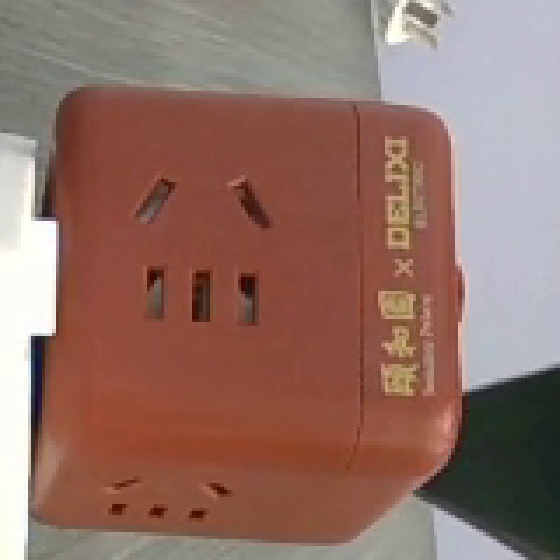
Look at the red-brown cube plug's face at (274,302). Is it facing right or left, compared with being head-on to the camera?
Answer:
right
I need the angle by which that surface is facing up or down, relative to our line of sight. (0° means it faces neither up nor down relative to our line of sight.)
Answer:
up by 23 deg
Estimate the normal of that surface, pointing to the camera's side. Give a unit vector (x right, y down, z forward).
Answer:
(0.26, -0.39, -0.88)
